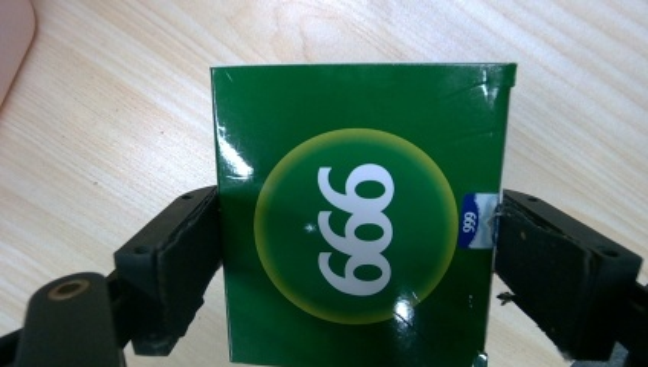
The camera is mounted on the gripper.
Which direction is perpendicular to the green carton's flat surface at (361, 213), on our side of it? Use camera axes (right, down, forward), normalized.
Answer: [-0.09, 0.19, -0.98]
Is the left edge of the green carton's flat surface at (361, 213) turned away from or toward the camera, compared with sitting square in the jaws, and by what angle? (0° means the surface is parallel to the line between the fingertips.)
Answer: away by 5°
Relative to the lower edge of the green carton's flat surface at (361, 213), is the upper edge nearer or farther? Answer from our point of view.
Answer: nearer
